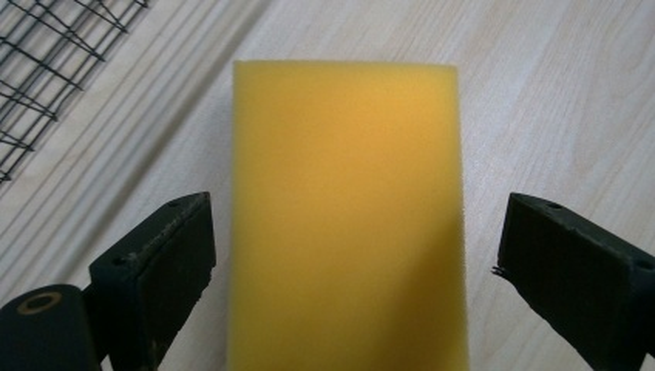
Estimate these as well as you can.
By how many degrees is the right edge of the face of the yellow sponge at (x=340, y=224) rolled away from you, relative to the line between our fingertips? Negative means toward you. 5
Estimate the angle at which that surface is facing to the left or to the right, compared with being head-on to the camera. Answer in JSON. {"direction": "right", "degrees": 7}
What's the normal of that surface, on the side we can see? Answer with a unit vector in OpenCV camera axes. x=0.09, y=-0.09, z=-0.99
